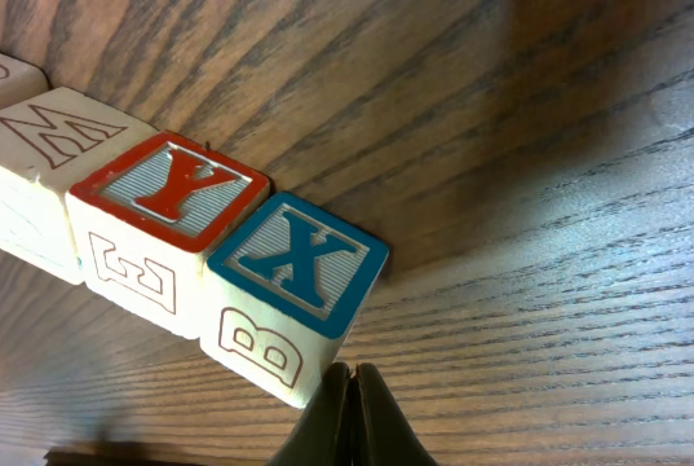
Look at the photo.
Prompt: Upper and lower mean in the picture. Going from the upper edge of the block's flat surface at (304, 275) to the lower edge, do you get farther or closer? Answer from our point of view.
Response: closer

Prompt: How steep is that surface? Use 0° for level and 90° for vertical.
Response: 89°

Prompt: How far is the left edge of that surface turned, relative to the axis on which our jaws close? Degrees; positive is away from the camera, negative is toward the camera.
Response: -17

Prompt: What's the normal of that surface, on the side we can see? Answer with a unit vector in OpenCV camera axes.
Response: x=0.28, y=-0.67, z=-0.69

